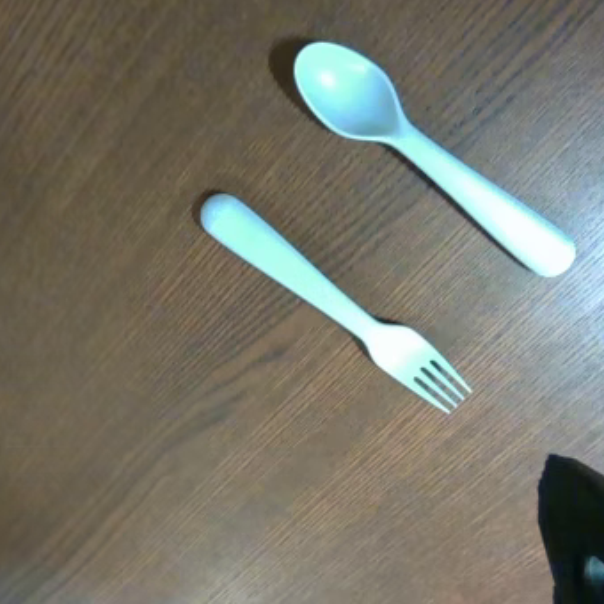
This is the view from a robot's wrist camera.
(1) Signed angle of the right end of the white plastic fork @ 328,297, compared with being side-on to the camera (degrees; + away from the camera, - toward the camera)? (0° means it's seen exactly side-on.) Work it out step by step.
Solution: Ends: right 463,399; left 203,203
Axis, left to right (right, down, forward): x=0.78, y=0.59, z=0.21
Result: 15
